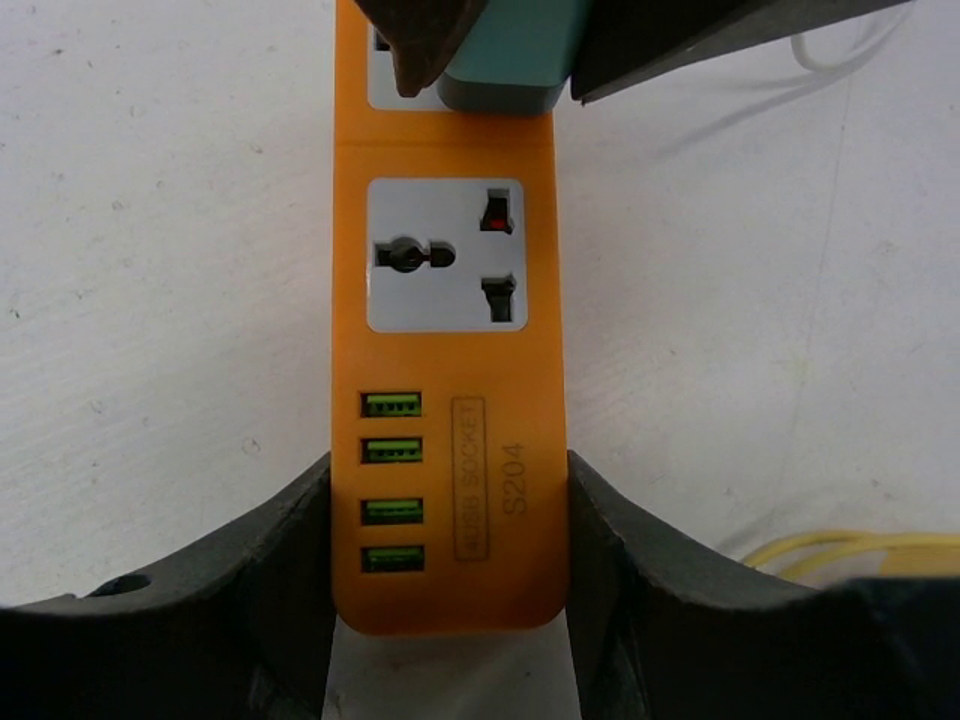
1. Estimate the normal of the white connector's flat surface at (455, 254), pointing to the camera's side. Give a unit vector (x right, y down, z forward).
(0.06, -0.10, -0.99)
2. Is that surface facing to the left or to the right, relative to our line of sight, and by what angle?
1 degree right
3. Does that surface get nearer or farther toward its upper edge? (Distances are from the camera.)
farther
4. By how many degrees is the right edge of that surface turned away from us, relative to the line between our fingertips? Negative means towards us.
3
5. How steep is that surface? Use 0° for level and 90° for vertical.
14 degrees
